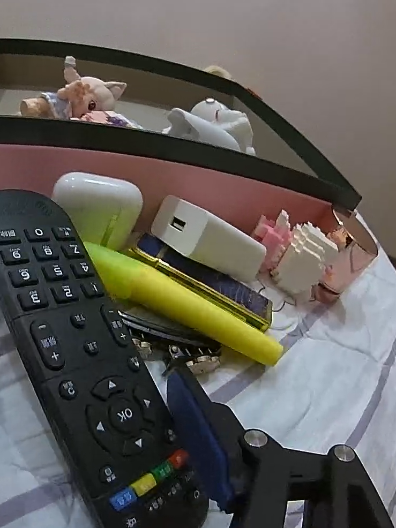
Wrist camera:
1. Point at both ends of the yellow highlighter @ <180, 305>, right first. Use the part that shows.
<280, 360> and <78, 252>
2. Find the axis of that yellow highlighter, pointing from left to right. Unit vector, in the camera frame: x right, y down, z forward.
x=0.89, y=0.46, z=0.08
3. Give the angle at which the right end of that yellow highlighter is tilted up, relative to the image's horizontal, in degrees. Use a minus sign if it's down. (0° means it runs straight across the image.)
-28
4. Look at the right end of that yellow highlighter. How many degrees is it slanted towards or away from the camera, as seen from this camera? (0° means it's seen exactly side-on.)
6° away
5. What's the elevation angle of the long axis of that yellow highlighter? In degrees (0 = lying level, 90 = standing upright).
1°
